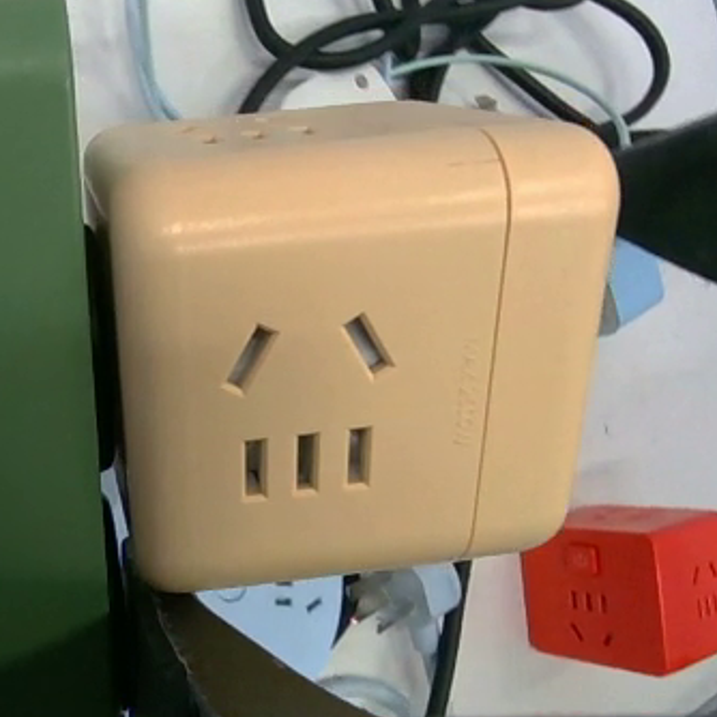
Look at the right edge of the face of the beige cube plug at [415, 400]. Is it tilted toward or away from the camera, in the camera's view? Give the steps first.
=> Normal (right, down, forward): (0.34, 0.35, -0.87)
Result: away
